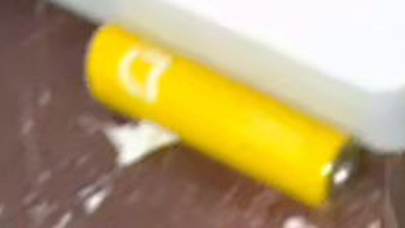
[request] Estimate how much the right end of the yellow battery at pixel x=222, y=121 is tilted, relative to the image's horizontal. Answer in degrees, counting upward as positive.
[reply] -27
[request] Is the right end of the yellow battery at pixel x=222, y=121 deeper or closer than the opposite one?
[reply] closer
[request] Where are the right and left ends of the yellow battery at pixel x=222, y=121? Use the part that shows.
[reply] x=346, y=183 and x=87, y=54
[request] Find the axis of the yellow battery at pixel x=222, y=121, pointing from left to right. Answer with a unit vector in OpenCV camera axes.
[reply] (0.83, 0.32, -0.46)
